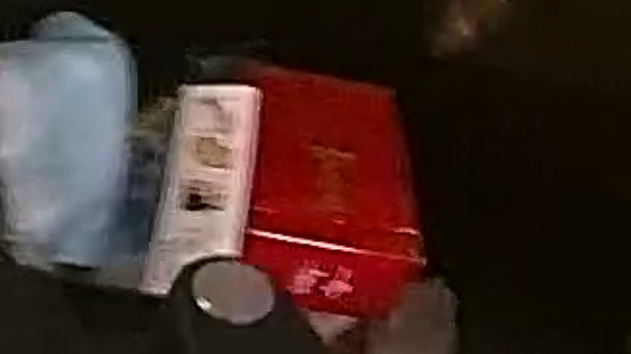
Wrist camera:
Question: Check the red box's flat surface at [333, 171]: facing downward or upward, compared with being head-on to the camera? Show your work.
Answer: Normal (right, down, forward): [0.38, -0.63, -0.68]
Result: Upward

